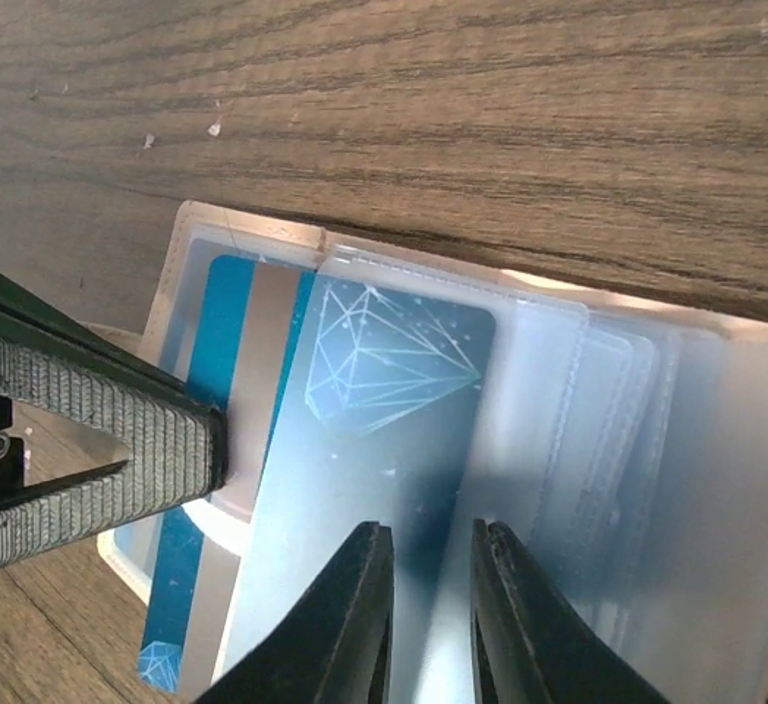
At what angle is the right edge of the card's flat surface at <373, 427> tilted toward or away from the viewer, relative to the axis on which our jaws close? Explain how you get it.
Normal (right, down, forward): (-0.41, -0.04, -0.91)
Line between the fingertips: (1.00, 0.00, -0.08)
Result: 20° toward
